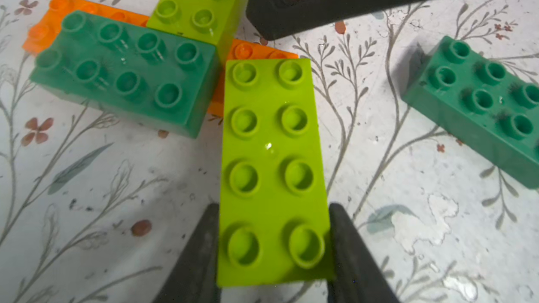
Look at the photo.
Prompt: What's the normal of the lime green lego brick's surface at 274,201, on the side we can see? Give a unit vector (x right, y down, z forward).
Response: (-0.03, -0.18, -0.98)

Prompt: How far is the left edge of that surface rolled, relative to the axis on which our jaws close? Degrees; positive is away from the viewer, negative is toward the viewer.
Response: 0

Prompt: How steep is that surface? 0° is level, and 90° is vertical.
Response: 0 degrees

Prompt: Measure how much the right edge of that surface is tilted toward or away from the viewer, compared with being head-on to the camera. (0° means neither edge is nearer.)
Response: 1 degree toward

